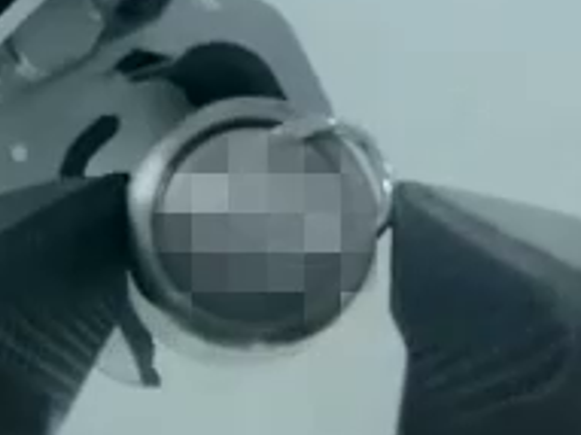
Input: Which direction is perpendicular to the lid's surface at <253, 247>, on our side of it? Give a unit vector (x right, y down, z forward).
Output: (0.09, 0.19, -0.98)
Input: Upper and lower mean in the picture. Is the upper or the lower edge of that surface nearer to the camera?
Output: Upper.
